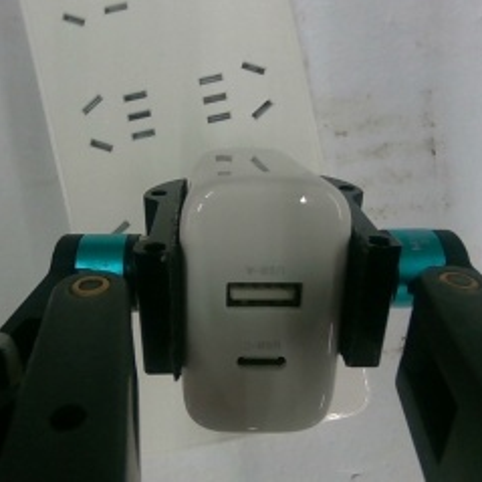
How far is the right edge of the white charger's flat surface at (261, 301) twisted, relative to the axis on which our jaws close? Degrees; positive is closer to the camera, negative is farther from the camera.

1

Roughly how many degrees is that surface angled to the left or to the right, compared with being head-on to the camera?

Right by 6°.

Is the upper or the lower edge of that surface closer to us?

Upper.

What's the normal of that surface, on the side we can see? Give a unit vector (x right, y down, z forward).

x=0.05, y=0.28, z=-0.96

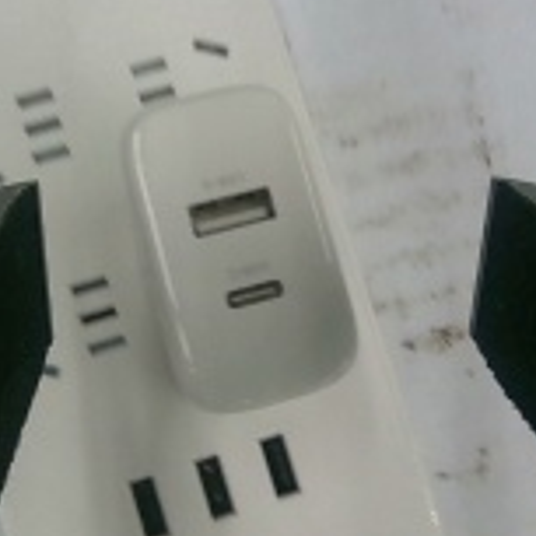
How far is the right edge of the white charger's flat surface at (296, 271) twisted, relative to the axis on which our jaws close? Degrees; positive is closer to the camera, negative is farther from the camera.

-3

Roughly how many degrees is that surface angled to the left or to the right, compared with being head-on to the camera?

Right by 10°.

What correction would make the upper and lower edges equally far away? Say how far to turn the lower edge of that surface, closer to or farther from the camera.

Turn it farther from the camera by 9°.

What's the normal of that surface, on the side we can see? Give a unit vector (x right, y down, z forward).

x=0.14, y=-0.16, z=-0.98

